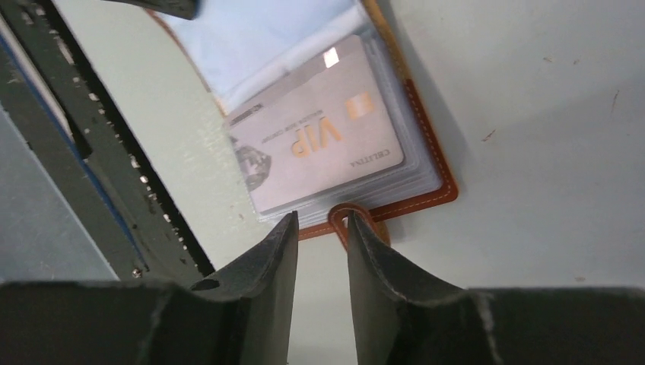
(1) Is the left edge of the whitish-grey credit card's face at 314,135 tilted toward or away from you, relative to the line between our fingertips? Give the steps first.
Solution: Normal (right, down, forward): (-0.48, 0.27, -0.83)
Line between the fingertips: (1.00, 0.00, 0.00)
Result: away
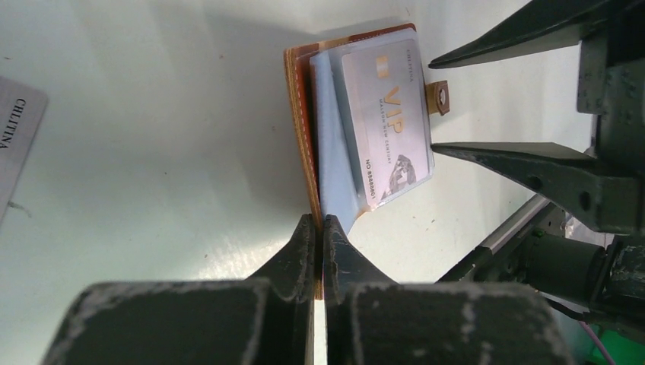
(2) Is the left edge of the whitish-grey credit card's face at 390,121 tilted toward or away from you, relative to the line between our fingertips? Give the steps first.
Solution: Normal (right, down, forward): (0.53, 0.14, -0.84)
Line between the fingertips: (1.00, -0.01, -0.01)
Result: toward
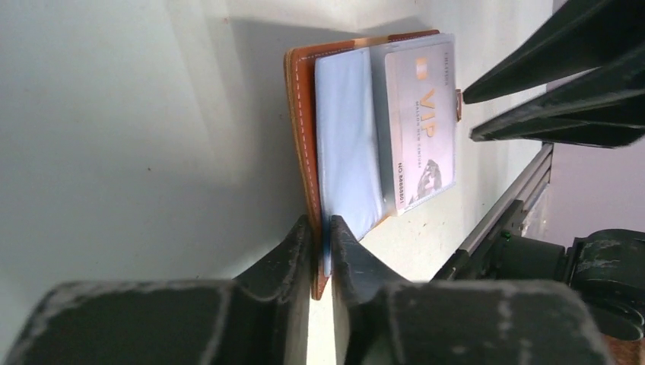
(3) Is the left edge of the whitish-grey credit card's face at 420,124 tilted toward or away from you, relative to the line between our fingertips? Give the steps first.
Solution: Normal (right, down, forward): (0.62, 0.18, -0.77)
Line between the fingertips: (1.00, -0.01, -0.01)
Result: toward
